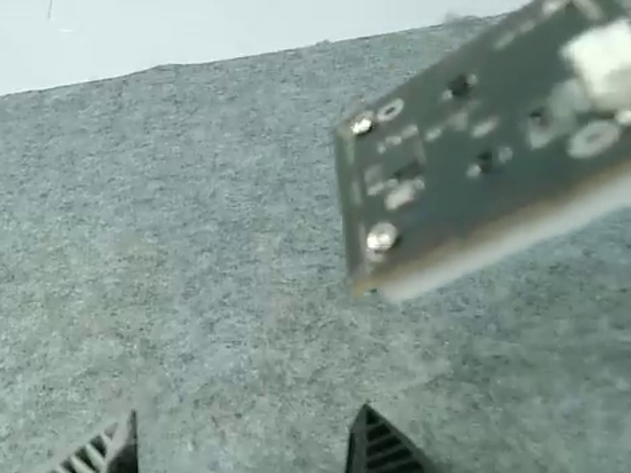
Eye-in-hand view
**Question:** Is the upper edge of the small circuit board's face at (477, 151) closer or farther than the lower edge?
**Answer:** Farther.

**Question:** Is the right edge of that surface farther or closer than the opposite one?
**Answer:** Closer.

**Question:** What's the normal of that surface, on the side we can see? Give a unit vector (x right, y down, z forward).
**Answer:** x=-0.59, y=-0.55, z=-0.59

